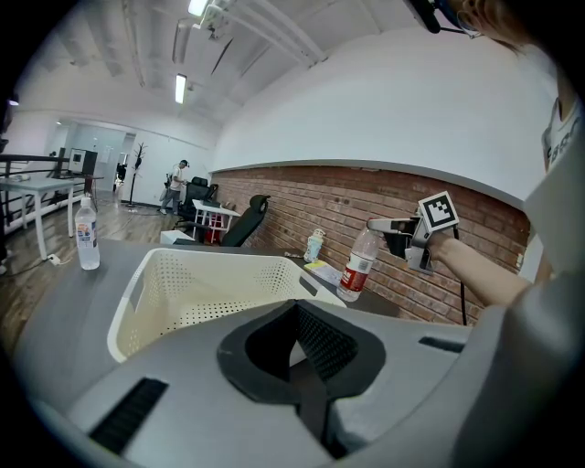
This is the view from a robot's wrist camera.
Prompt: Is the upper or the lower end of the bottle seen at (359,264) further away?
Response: lower

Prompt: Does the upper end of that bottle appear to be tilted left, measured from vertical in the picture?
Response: no

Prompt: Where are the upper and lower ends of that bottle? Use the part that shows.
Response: (371,227) and (344,300)

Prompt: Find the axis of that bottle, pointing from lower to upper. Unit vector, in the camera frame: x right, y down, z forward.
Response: (0.26, -0.95, -0.15)

